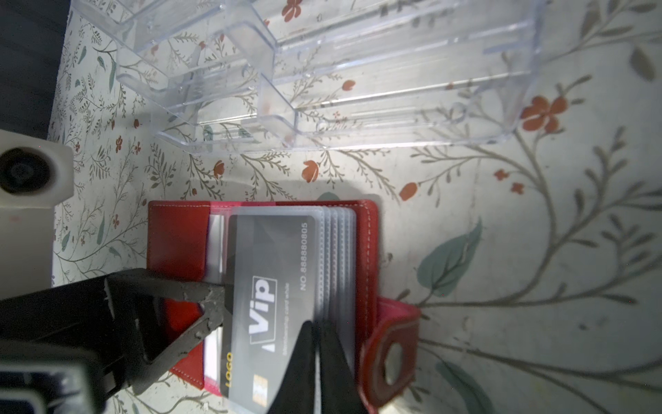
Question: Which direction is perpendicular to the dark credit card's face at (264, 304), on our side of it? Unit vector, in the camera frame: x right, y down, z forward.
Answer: (-0.44, -0.05, -0.90)

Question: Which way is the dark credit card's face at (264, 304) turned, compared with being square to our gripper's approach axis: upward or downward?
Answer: upward

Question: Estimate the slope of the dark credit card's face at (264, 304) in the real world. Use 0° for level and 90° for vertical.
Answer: 2 degrees

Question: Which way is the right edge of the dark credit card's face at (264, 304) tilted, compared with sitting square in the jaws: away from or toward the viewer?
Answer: toward the viewer

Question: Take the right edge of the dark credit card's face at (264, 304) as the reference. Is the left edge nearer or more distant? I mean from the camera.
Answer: more distant

